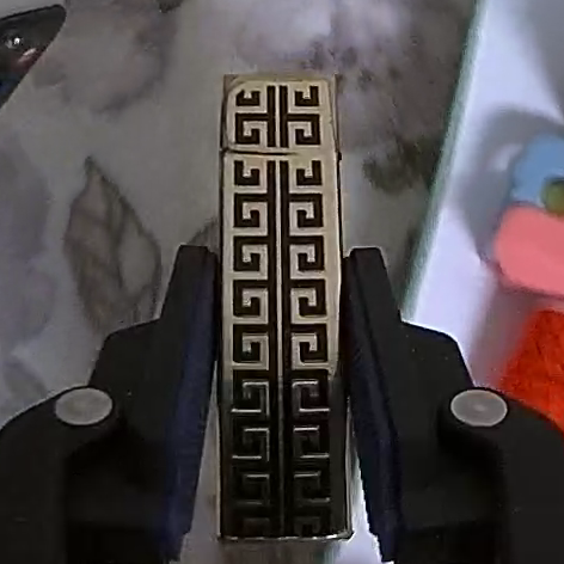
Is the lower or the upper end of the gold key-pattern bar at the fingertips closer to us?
The lower end
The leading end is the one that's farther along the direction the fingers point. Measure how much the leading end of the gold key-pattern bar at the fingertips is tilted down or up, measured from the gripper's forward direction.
46° up
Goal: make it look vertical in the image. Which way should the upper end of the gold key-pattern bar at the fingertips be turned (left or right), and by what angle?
0°
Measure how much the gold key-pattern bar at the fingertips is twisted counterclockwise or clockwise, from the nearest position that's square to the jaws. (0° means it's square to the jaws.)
1° clockwise
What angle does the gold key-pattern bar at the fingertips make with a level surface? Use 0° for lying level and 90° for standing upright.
4°
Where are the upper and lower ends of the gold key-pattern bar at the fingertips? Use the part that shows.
column 280, row 76 and column 278, row 539
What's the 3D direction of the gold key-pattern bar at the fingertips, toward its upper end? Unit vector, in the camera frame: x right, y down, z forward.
(0.00, -0.98, 0.22)
